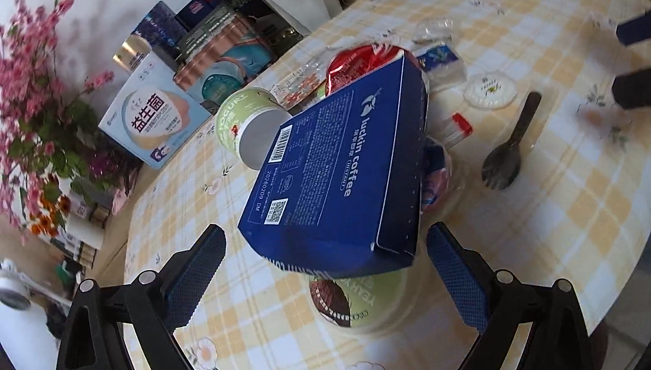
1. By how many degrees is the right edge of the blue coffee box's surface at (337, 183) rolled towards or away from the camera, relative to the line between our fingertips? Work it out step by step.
Normal (right, down, forward): (-0.76, -0.38, -0.52)
Line between the fingertips: (1.00, 0.00, 0.02)
Result: towards the camera by 51 degrees
